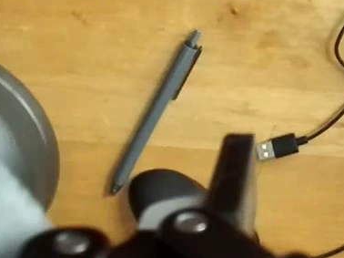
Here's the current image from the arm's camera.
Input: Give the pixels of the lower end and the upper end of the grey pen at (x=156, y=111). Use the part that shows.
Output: (x=109, y=193) and (x=201, y=32)
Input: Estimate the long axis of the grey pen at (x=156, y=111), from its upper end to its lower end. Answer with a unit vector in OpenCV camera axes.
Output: x=-0.45, y=0.80, z=0.40
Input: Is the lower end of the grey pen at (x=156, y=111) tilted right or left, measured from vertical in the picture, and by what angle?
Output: 30° left
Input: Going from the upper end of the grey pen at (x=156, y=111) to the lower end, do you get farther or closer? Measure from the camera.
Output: Farther
